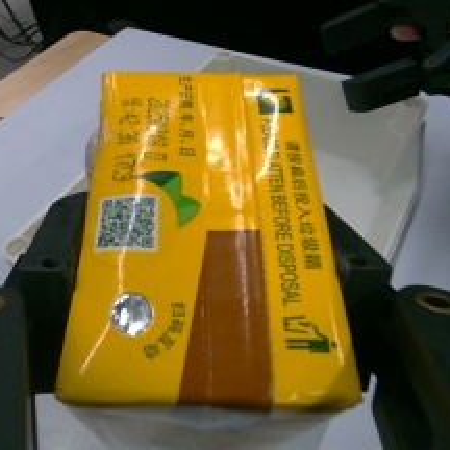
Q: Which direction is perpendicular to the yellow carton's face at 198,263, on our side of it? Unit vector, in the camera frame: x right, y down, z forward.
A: x=0.14, y=-0.46, z=-0.88
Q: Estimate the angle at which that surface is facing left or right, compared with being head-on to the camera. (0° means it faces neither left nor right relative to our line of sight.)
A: Right by 6°
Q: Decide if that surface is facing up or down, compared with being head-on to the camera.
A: Up
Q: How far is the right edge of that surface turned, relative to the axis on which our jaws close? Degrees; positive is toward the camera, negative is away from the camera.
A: 2
